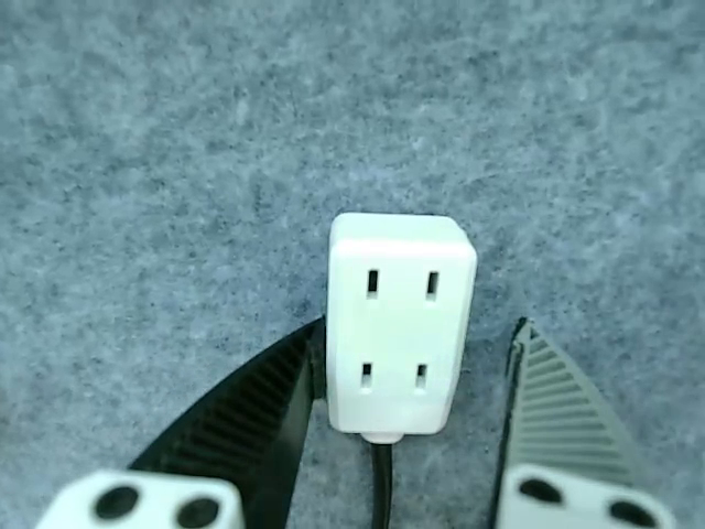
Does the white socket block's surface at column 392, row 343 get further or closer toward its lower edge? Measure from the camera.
further

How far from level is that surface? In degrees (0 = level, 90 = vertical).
6°

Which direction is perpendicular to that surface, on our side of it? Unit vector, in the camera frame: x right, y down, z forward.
[-0.04, 0.43, -0.90]

